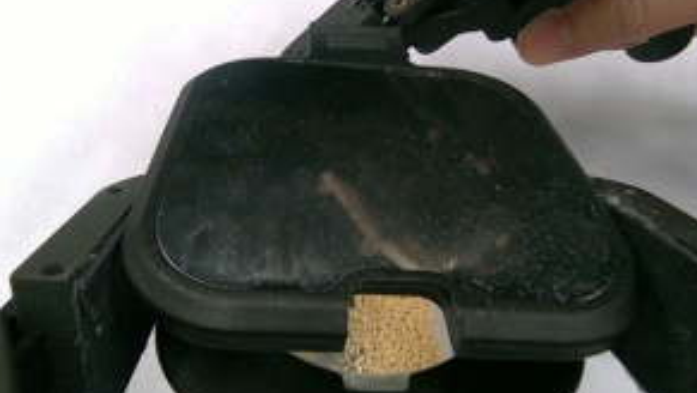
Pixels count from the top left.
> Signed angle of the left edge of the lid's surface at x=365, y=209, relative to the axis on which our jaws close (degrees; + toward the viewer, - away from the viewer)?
4
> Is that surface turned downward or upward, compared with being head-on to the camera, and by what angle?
42° upward.
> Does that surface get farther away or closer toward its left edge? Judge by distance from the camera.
Closer.
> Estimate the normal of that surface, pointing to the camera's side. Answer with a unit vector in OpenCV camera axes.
[0.12, -0.68, -0.73]
